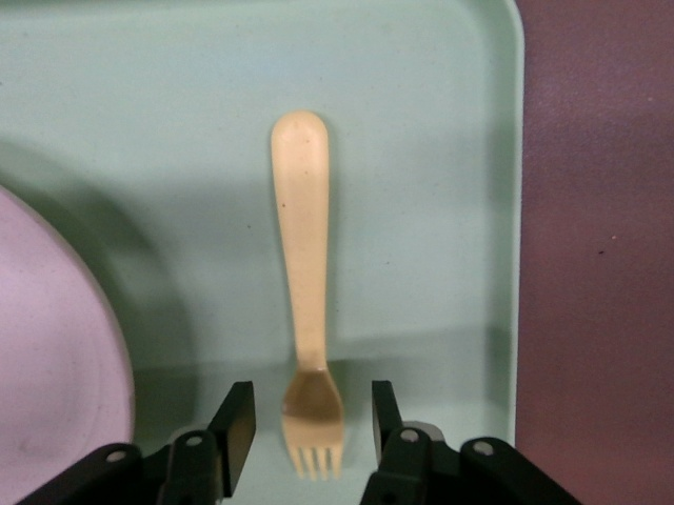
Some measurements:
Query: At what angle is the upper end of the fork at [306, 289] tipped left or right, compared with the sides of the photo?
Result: left by 3°
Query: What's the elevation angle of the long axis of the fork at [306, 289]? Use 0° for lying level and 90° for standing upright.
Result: 1°
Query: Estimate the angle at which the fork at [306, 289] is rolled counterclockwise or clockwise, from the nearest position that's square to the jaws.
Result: counterclockwise by 1°
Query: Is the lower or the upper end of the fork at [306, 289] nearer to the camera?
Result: upper
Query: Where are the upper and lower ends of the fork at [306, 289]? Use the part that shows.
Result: [299, 110] and [315, 480]
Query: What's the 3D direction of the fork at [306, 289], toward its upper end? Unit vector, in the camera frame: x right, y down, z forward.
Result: (-0.03, -0.98, -0.21)
